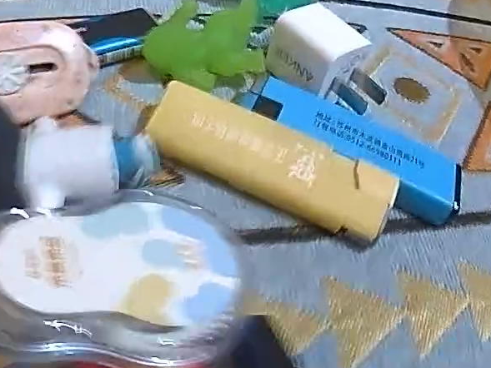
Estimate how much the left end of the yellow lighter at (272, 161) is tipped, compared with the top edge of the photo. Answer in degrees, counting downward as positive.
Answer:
-25
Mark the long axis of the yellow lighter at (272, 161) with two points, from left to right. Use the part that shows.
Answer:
(154, 107) and (387, 218)
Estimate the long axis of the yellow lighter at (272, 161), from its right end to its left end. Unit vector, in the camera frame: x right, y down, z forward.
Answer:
[-0.90, -0.43, 0.02]
